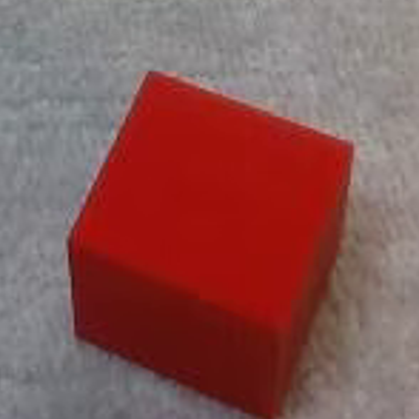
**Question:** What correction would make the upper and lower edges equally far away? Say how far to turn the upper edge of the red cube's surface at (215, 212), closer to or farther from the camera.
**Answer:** Turn it 27 degrees closer to the camera

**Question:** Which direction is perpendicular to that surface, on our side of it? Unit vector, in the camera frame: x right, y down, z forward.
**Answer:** x=0.05, y=-0.45, z=-0.89

